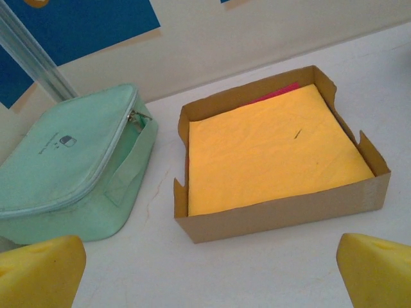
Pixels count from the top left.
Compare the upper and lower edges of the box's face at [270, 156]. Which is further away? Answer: Upper.
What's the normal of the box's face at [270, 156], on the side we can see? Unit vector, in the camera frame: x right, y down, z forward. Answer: [-0.35, -0.65, -0.68]
